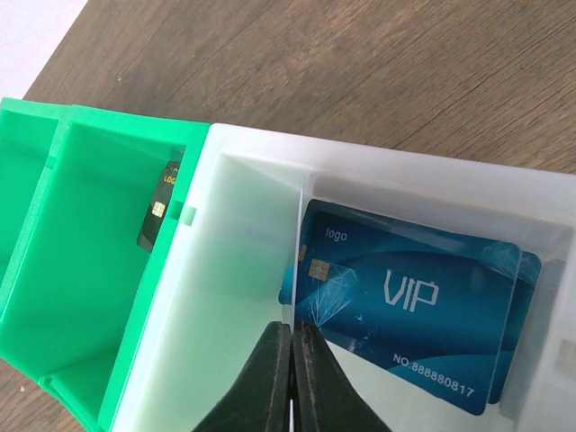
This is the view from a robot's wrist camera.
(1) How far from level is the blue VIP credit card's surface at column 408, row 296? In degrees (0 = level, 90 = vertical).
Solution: 2°
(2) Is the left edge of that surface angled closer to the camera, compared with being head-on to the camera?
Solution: nope
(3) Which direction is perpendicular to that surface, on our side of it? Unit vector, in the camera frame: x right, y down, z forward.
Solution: x=-0.51, y=-0.19, z=-0.84
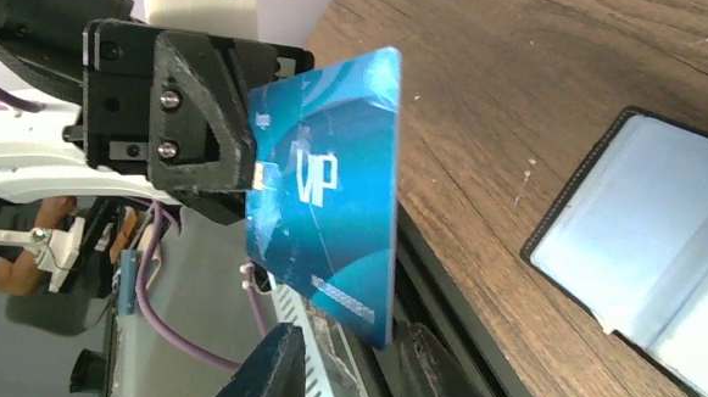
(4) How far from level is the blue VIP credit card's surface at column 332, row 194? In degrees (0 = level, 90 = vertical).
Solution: 22°
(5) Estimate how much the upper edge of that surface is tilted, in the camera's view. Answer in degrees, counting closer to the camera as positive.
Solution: 4
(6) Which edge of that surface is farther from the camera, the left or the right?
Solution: left
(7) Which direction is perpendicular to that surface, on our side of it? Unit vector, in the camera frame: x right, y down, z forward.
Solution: x=-0.87, y=0.03, z=-0.50
